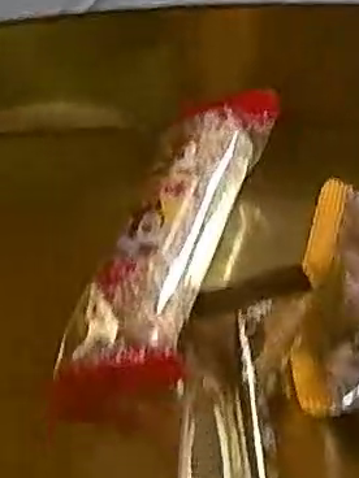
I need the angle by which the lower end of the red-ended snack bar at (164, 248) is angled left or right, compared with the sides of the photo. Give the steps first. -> Ends: lower (92, 422); upper (243, 77)
Result: left by 24 degrees
